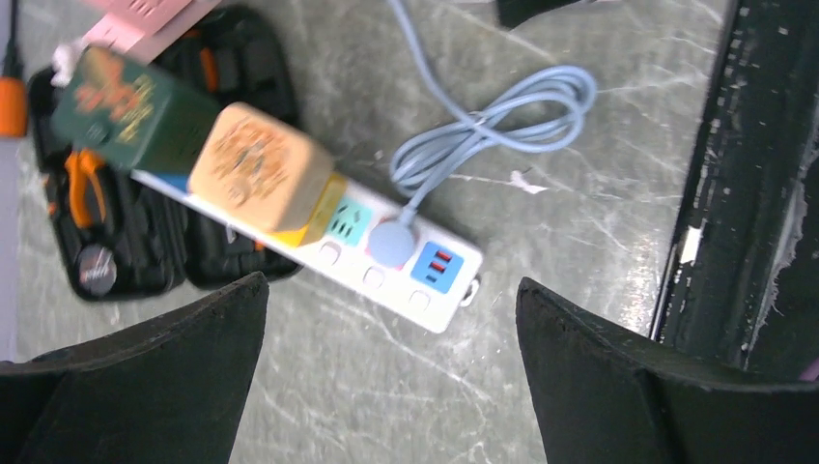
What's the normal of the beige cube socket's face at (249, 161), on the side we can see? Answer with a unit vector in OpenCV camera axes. [-0.01, -0.03, -1.00]
